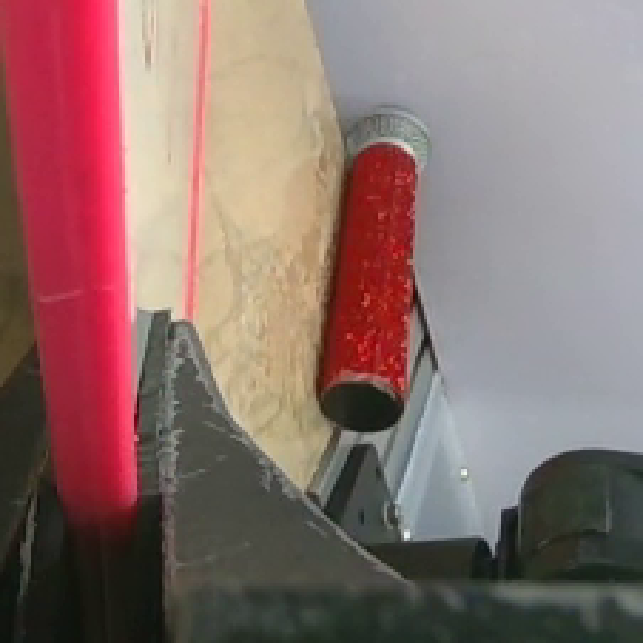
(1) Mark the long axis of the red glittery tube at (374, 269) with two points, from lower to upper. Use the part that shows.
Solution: (356, 430) and (391, 111)
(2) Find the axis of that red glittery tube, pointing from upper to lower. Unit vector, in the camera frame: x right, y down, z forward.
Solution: x=-0.12, y=0.71, z=-0.70
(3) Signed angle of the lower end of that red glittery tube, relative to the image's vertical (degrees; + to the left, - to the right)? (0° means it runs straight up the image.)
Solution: 6
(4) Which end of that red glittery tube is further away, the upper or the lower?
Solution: The upper end
